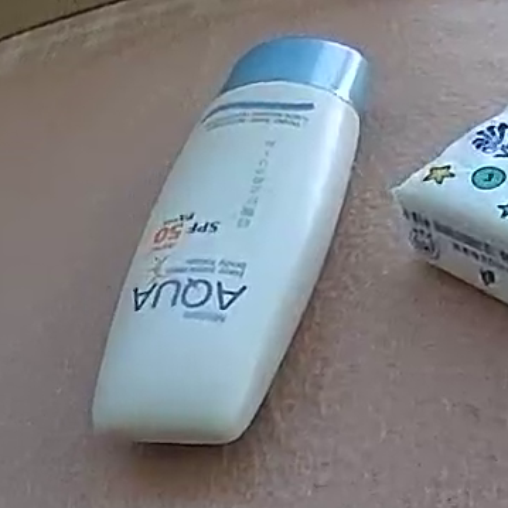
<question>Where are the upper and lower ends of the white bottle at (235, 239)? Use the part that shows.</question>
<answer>(319, 34) and (156, 450)</answer>
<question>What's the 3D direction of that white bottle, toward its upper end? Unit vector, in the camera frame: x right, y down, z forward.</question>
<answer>(0.27, -0.75, 0.61)</answer>
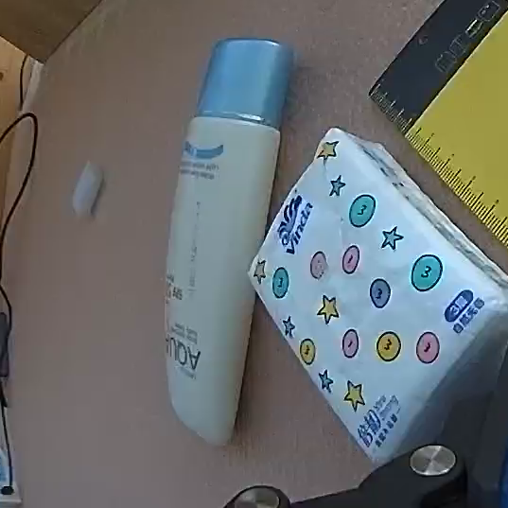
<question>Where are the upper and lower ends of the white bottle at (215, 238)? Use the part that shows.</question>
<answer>(256, 37) and (204, 442)</answer>
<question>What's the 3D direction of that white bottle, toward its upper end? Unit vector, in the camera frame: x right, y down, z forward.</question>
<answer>(0.14, -0.99, -0.08)</answer>
